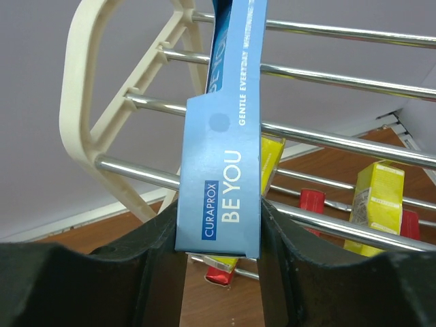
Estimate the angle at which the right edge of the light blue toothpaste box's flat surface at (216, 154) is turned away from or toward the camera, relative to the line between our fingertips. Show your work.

Normal (right, down, forward): x=-0.08, y=-0.37, z=-0.93
Line between the fingertips: x=1.00, y=0.00, z=-0.02
Result: 3 degrees toward

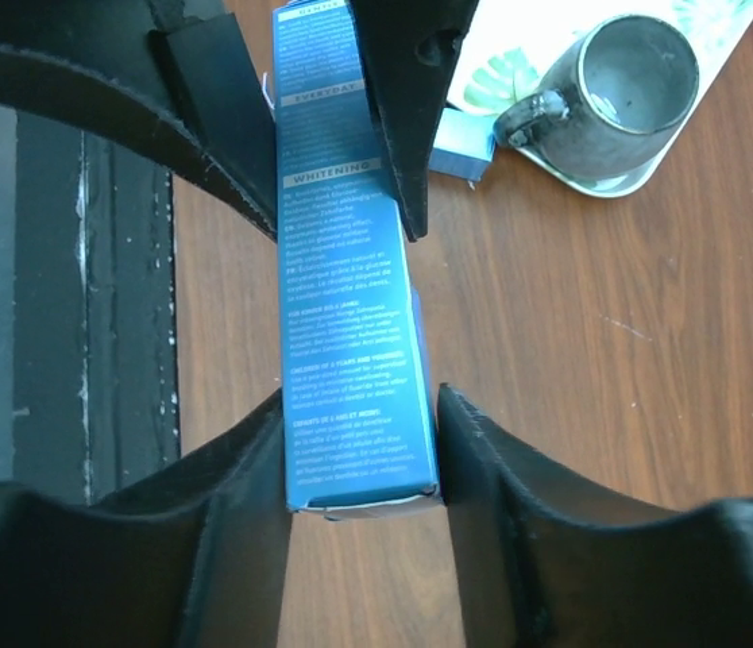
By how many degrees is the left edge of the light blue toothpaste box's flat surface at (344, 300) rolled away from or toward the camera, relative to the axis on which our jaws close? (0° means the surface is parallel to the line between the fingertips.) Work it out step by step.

Normal (right, down, forward): x=-0.17, y=-0.39, z=-0.91
Line between the fingertips: x=1.00, y=0.00, z=0.00
Result: 10 degrees away

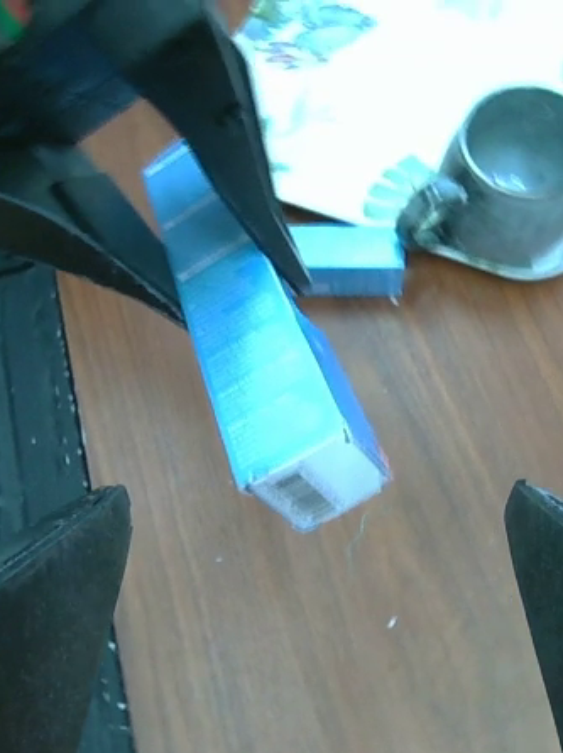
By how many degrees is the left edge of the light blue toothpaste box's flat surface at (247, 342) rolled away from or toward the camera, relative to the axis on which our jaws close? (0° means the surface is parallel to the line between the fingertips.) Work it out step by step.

Normal (right, down, forward): x=-0.43, y=-0.51, z=-0.74
Line between the fingertips: x=1.00, y=0.00, z=-0.06
Result: 22 degrees away

